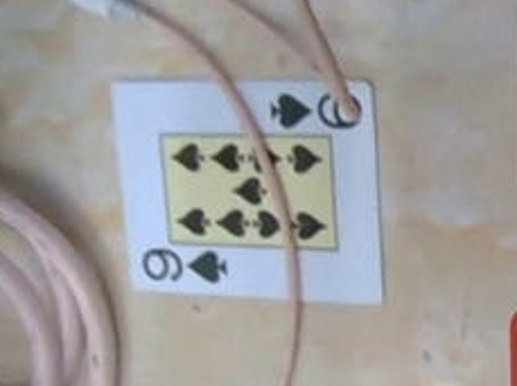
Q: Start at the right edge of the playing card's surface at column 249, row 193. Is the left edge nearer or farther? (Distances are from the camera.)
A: Farther.
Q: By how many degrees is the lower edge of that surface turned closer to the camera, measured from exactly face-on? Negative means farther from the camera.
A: -8
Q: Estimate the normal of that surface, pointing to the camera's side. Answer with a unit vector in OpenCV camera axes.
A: (-0.62, 0.10, -0.78)
